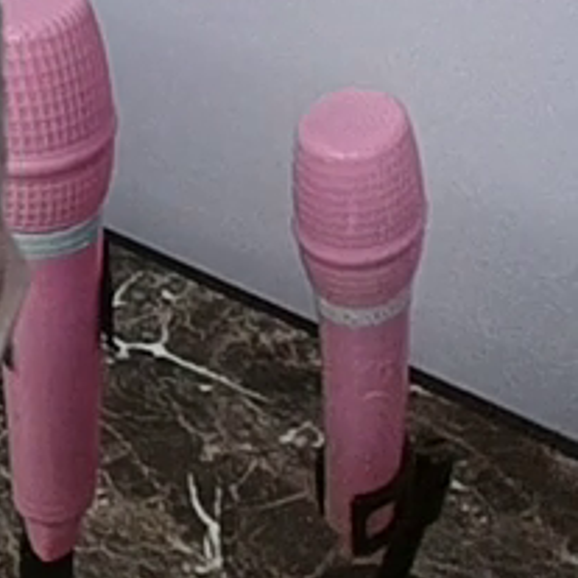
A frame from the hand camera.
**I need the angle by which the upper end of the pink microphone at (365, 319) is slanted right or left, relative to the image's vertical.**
left by 1°

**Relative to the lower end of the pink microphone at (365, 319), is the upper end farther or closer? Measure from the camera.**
closer

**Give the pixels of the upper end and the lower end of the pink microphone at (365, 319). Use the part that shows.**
(350, 89) and (356, 551)

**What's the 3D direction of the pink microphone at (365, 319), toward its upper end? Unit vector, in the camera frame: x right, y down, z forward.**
[-0.09, -0.70, -0.71]

